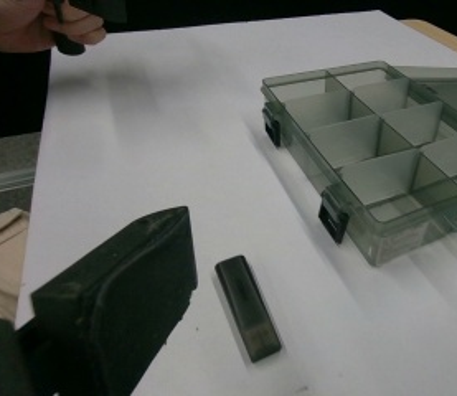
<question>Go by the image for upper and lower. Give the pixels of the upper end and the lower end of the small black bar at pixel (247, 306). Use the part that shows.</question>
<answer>(229, 258) and (267, 356)</answer>
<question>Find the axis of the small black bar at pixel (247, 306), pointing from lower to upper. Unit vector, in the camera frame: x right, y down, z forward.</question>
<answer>[-0.27, -0.64, 0.72]</answer>
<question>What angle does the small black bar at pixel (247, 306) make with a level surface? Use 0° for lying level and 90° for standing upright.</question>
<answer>2°</answer>
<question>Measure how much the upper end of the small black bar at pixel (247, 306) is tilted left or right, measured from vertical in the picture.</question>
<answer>21° left</answer>
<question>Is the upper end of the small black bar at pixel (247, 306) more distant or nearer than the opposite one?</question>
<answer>more distant</answer>
